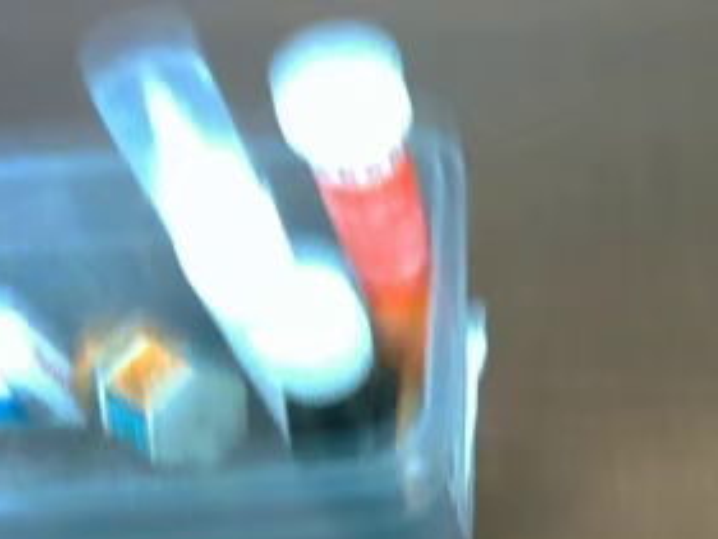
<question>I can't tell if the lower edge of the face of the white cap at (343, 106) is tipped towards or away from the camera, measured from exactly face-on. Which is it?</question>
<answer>Towards.</answer>
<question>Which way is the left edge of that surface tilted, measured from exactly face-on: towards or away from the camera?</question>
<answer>Away.</answer>
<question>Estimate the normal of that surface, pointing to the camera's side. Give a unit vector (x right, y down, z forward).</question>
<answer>[-0.24, -0.59, -0.77]</answer>
